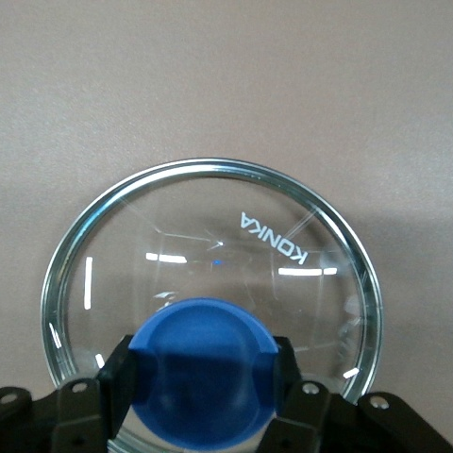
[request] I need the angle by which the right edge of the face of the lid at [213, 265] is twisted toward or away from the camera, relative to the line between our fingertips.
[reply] 0°.
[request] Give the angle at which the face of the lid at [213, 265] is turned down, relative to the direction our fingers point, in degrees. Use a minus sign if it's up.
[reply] -1
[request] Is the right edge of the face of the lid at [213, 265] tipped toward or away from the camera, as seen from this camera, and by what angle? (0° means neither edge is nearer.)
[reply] 2° toward.
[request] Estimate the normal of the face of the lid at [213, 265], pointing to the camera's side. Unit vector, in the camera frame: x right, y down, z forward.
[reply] x=0.00, y=0.06, z=-1.00
